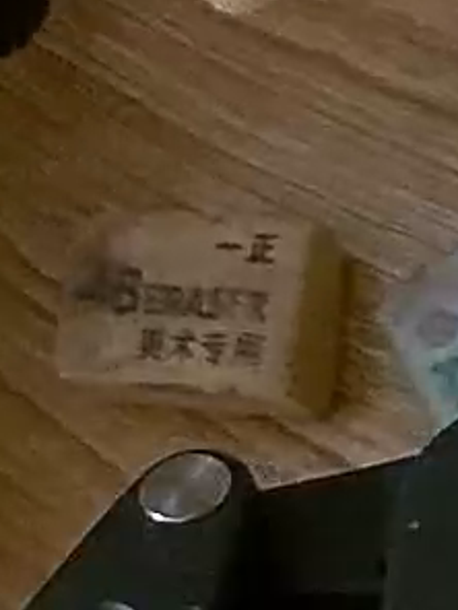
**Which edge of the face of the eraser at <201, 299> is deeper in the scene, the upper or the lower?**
The upper edge.

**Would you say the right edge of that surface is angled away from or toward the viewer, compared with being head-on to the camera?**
Toward the viewer.

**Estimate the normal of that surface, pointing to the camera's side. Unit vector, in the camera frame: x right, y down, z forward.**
[-0.51, -0.45, -0.73]

